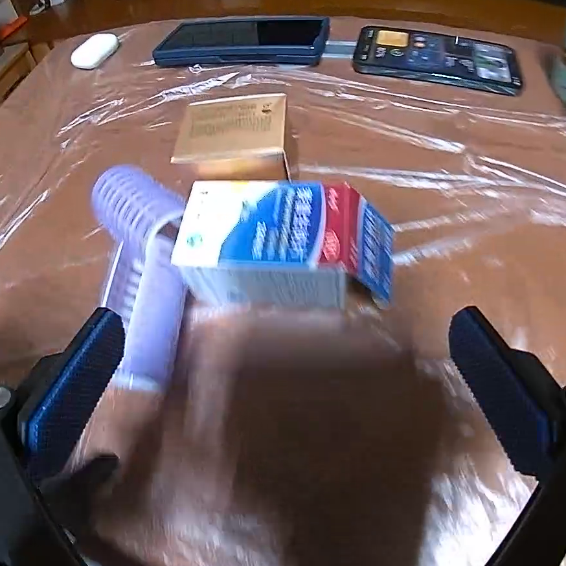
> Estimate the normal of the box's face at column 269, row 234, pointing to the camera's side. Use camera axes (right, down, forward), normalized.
(-0.14, -0.41, -0.90)
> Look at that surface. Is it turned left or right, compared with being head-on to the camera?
Left
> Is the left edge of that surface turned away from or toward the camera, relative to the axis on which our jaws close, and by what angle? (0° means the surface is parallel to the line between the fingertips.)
Away by 7°
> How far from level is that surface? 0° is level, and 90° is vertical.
1°
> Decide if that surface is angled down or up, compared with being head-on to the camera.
Up
